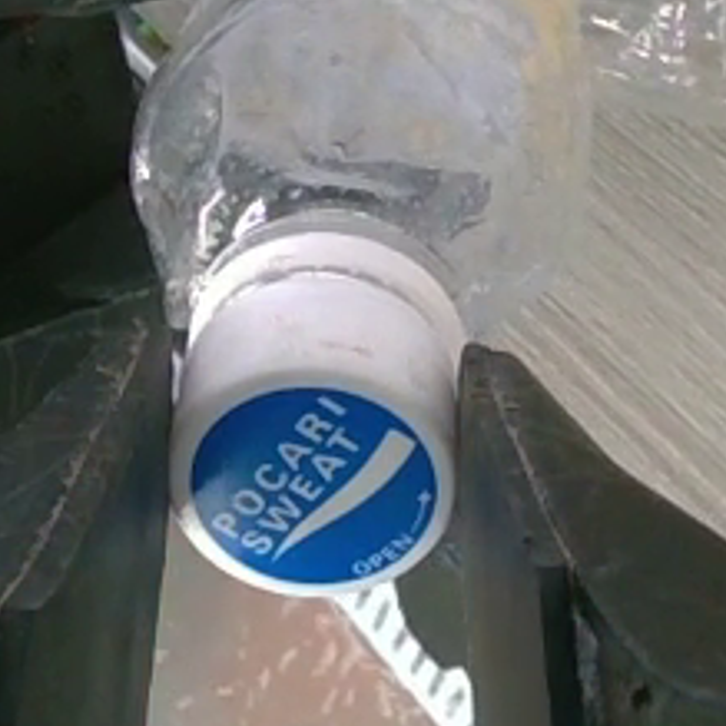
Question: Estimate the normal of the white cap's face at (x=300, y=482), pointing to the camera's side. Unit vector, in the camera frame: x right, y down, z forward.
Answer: x=0.06, y=0.41, z=-0.91

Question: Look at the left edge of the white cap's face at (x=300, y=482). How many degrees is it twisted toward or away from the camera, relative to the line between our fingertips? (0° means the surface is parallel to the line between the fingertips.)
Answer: 3° toward.

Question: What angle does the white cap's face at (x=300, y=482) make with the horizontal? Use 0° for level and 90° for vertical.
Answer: 50°.

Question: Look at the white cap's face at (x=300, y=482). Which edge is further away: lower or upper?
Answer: Lower.

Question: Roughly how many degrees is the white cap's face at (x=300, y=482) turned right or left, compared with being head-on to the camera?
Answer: 2° right.

